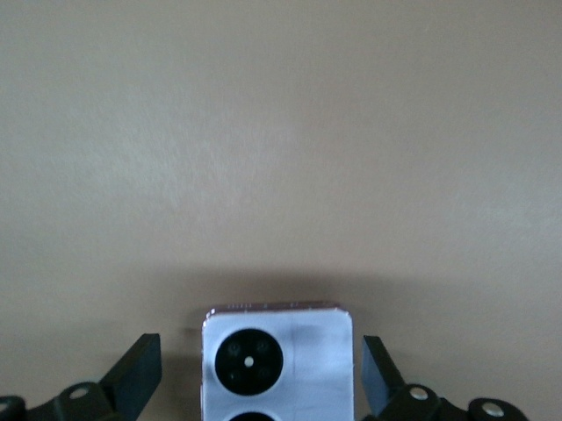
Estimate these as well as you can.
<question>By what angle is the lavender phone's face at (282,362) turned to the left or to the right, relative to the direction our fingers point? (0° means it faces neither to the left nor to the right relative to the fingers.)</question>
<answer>6 degrees right.</answer>
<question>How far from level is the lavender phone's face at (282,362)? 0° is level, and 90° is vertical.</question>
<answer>1 degree.</answer>
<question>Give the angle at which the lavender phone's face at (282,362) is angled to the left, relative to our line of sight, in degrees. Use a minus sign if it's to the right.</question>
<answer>-6</answer>
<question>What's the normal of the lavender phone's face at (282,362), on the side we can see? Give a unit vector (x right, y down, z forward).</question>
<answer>x=0.09, y=-0.06, z=-0.99</answer>
